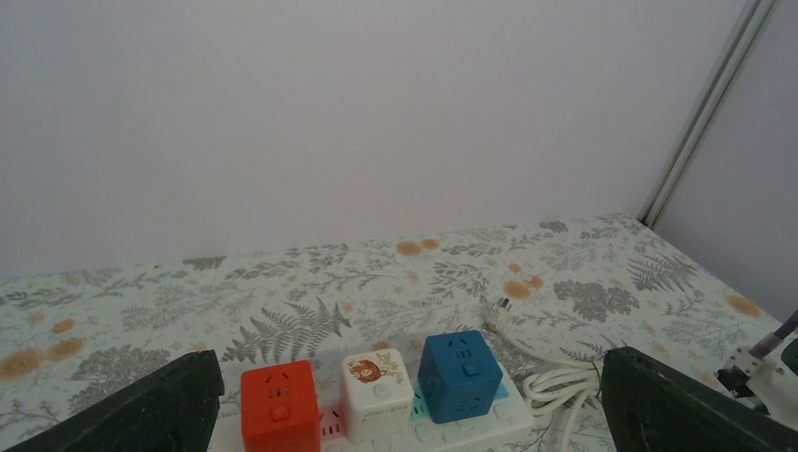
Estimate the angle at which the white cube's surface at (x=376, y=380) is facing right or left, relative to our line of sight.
right by 5°
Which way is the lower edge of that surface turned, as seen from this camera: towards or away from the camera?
towards
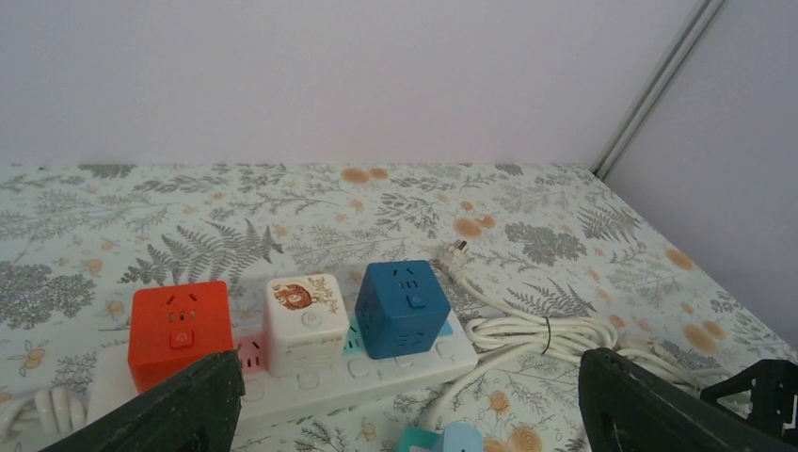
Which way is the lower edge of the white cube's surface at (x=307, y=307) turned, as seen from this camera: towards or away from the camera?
towards
